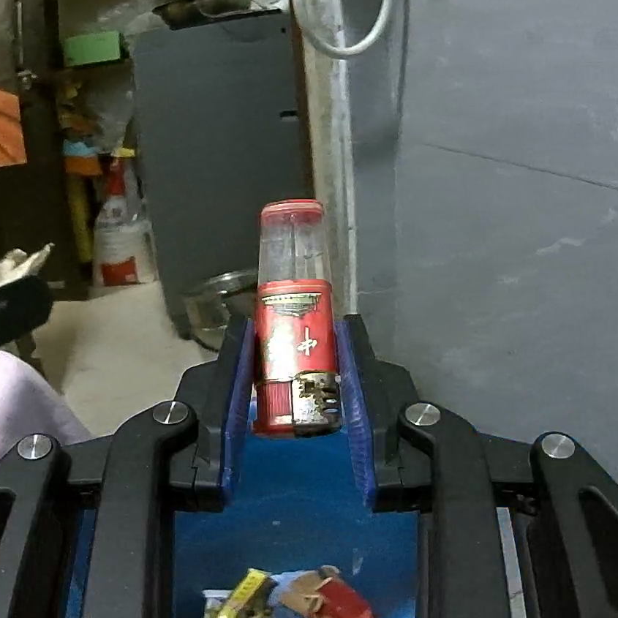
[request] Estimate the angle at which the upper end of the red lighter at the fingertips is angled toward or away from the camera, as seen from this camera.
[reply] away from the camera by 36°
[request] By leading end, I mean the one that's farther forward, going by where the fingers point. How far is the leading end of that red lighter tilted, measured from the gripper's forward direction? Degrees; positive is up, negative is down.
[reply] 28
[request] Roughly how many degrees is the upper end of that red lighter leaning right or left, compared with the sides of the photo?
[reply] left by 1°
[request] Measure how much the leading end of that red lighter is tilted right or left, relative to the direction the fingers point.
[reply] 0°
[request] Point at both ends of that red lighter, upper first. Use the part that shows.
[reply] (293, 199) and (296, 436)
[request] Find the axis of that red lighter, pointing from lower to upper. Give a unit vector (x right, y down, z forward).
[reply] (-0.03, -0.82, 0.56)
